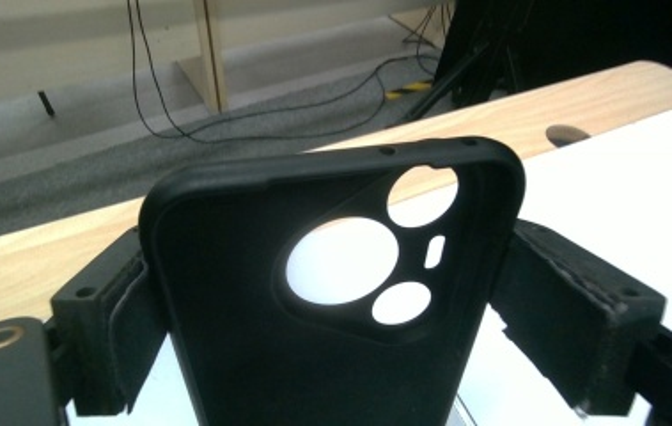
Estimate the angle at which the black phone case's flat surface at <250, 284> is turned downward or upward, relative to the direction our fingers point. down by 10°
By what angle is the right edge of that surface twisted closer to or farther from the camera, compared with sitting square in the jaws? farther by 9°
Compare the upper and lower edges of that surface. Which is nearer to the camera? upper
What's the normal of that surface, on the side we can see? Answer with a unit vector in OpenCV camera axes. (0.23, 0.48, -0.85)
